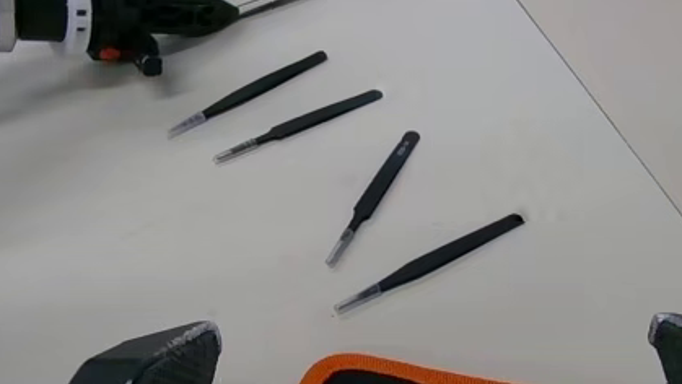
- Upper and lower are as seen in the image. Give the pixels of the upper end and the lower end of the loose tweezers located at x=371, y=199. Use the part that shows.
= x=415, y=131 and x=328, y=265
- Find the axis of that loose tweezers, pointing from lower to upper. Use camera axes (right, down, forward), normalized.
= x=0.46, y=-0.66, z=0.60
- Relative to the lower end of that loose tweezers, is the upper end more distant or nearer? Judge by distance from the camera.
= More distant
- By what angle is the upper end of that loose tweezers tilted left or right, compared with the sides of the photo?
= 33 degrees right
